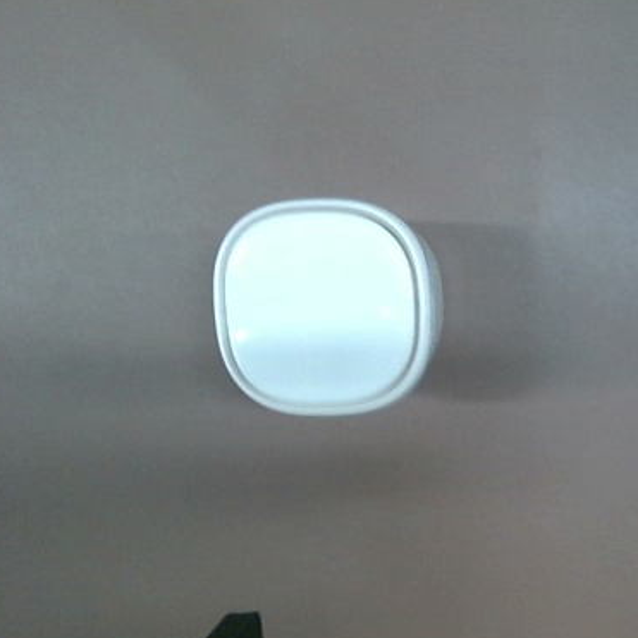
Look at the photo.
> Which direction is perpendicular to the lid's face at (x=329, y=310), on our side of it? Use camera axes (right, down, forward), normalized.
(-0.29, 0.08, -0.95)
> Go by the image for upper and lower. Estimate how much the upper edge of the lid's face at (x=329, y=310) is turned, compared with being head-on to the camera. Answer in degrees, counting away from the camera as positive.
-4
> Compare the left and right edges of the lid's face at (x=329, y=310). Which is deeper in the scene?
The left edge.
